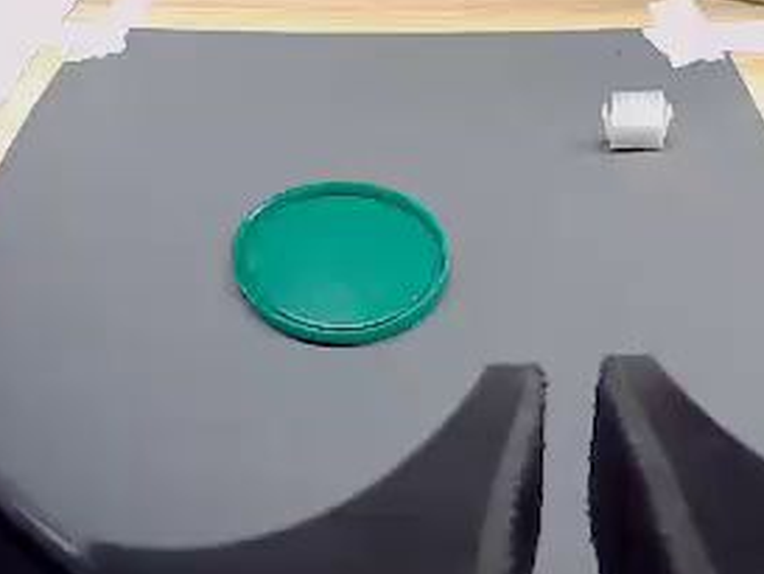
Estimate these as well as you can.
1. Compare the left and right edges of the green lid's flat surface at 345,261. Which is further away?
left
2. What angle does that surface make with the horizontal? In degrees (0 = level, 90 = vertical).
0 degrees
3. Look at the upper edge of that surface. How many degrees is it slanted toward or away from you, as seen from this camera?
away by 44 degrees
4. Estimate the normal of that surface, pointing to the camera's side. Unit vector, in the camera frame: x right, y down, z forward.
(-0.11, -0.67, -0.74)
